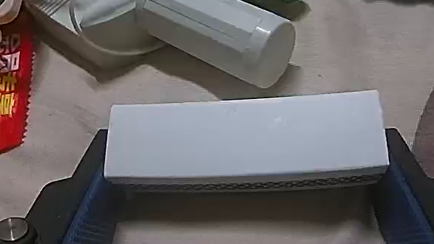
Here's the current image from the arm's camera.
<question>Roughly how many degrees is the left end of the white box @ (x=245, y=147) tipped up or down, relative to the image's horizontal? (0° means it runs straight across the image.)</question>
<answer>4 degrees down.</answer>
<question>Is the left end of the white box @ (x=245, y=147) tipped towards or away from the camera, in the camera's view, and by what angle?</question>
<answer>1 degree away.</answer>
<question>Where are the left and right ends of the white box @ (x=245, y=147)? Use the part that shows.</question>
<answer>(x=102, y=152) and (x=388, y=134)</answer>
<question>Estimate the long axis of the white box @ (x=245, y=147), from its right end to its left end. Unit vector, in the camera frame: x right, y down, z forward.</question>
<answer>x=-1.00, y=0.06, z=0.08</answer>
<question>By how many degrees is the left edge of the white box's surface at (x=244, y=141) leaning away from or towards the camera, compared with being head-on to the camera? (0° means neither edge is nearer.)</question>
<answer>4 degrees away.</answer>
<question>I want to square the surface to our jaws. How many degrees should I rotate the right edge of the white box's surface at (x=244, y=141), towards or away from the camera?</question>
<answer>Turn it 4 degrees away from the camera.</answer>
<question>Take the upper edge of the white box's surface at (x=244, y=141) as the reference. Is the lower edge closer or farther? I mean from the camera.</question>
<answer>Closer.</answer>
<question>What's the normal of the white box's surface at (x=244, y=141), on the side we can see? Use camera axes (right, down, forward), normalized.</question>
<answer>x=-0.11, y=-0.44, z=-0.89</answer>
